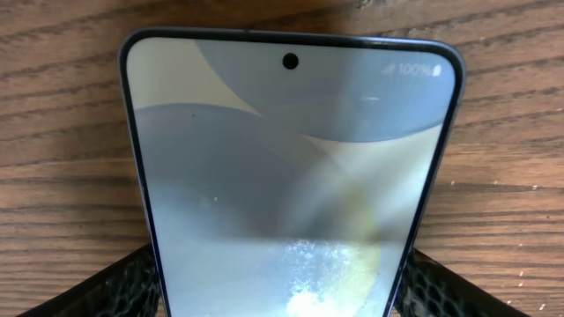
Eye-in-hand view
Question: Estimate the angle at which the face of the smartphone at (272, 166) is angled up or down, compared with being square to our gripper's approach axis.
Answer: down by 1 deg

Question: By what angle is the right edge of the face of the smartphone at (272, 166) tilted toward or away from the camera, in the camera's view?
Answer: toward by 4 deg

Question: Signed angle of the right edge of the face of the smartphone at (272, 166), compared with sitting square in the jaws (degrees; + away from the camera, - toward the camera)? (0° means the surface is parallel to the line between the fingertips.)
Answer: -2

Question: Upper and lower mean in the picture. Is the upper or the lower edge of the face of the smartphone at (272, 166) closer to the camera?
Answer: upper

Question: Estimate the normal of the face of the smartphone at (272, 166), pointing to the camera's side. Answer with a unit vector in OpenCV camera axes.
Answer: [-0.04, 0.45, -0.89]

